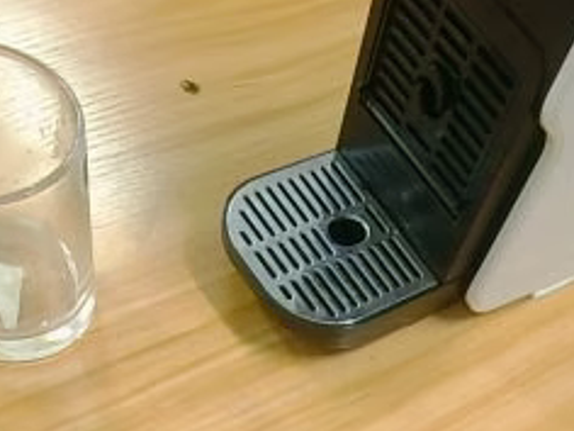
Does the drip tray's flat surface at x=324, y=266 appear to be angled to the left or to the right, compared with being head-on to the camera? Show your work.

Normal (right, down, forward): (0.16, -0.70, -0.70)
Result: To the right

